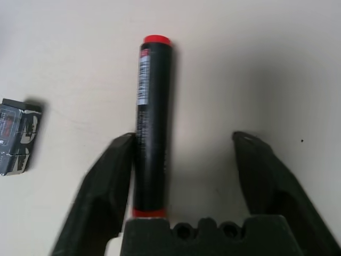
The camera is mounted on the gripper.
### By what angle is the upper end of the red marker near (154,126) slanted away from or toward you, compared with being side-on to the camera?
2 degrees away from me.

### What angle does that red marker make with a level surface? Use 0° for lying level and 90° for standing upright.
0 degrees.

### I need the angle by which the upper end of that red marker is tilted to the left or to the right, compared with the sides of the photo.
3 degrees to the right.

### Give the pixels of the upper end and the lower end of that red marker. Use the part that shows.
(158,35) and (150,218)

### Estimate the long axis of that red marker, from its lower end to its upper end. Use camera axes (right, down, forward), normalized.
[0.04, -1.00, 0.03]

